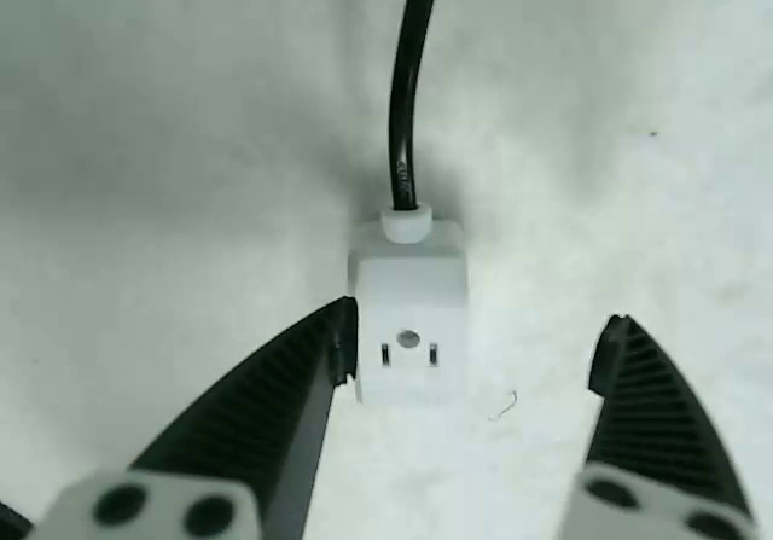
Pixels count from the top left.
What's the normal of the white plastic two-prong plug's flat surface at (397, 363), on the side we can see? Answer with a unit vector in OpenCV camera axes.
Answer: x=-0.03, y=0.50, z=-0.87
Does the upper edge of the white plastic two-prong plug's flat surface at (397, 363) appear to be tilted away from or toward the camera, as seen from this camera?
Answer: Toward the camera.
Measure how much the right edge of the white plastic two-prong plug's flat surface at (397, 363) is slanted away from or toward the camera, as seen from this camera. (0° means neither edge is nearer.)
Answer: Toward the camera by 1°.
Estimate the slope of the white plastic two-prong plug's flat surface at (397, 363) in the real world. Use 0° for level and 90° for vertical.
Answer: 1°.
